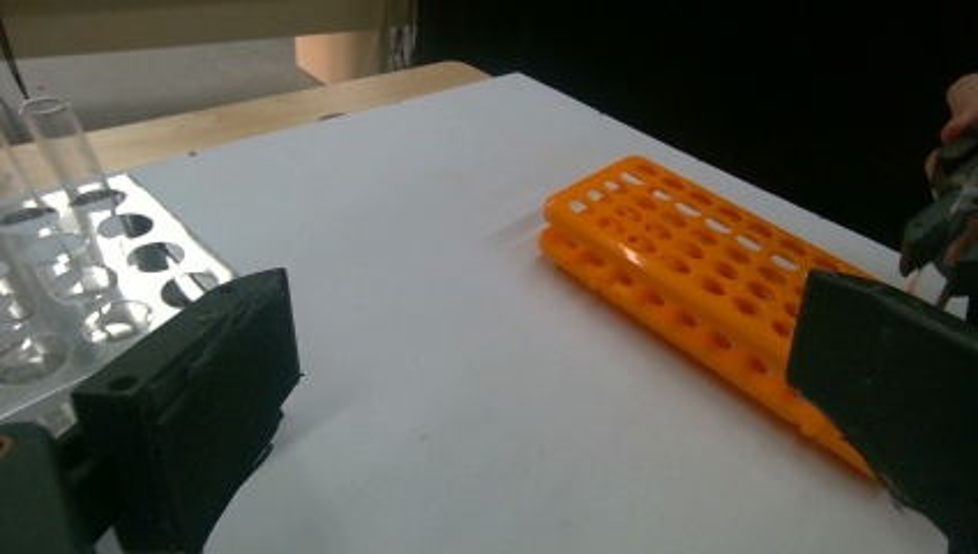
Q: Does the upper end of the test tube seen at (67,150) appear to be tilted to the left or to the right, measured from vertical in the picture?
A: left
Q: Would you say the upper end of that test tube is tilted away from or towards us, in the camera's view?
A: towards
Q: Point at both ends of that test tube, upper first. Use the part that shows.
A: (37,97) and (94,199)
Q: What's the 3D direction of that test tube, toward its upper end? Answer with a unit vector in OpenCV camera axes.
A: [0.11, -0.69, -0.71]
